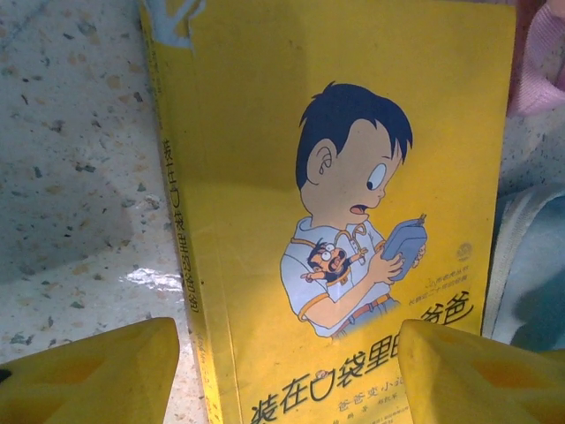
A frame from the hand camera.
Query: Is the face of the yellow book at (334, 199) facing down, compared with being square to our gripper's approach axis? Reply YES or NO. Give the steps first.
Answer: Normal (right, down, forward): [0.41, 0.28, -0.87]
Fingers: [0.02, -0.46, 0.89]
Result: NO
